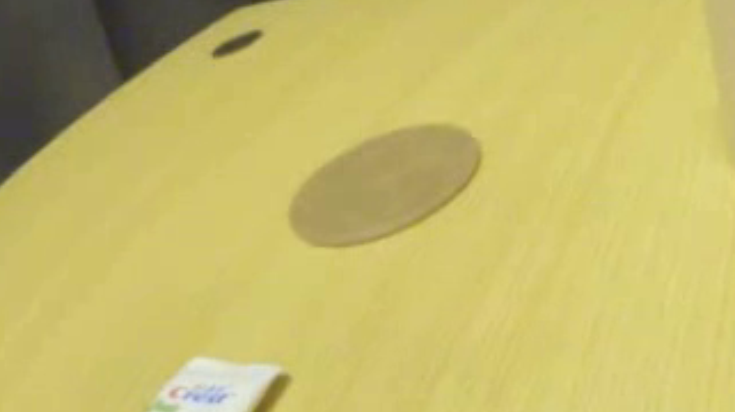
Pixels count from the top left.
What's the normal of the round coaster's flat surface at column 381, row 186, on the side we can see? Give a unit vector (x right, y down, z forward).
[-0.42, -0.78, -0.46]
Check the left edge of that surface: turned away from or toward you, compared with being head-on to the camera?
Away
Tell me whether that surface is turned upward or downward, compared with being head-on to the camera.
Up
